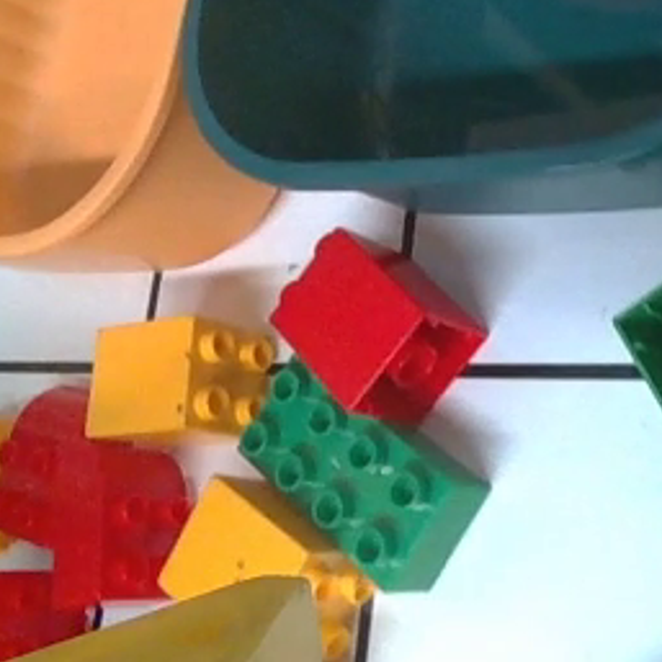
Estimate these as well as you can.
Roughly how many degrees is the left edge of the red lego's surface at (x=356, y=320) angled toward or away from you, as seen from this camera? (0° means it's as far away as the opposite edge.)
38° away
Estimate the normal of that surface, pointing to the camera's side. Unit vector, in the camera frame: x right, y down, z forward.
(-0.62, -0.19, -0.76)
